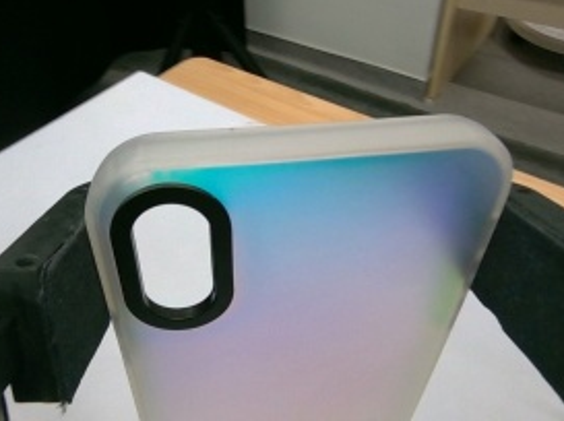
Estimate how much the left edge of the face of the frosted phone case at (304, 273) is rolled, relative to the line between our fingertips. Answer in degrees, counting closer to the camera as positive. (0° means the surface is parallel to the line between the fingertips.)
6

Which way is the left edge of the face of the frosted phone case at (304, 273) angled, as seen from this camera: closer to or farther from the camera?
closer to the camera

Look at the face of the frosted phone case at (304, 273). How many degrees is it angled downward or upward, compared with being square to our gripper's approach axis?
downward by 13 degrees

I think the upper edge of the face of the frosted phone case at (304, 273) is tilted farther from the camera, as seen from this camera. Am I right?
no

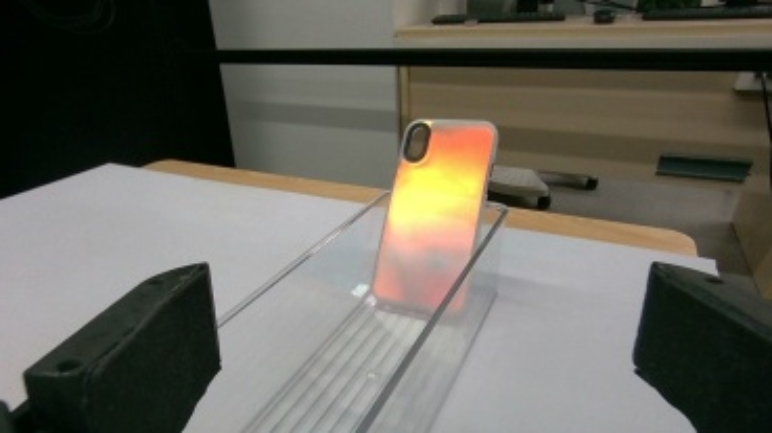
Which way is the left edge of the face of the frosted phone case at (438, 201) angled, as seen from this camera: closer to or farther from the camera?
farther from the camera

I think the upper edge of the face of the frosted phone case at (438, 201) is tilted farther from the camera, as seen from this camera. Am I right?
yes

